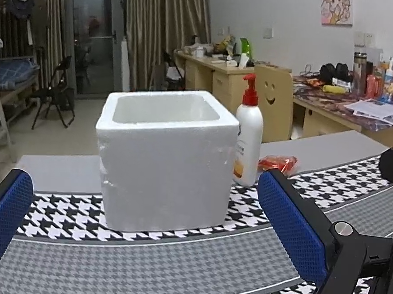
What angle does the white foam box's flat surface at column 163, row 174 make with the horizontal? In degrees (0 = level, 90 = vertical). 89 degrees.
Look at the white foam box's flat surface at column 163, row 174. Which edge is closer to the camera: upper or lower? The upper edge.
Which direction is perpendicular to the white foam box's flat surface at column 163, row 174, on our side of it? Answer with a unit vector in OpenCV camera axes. (0.20, 0.42, -0.89)
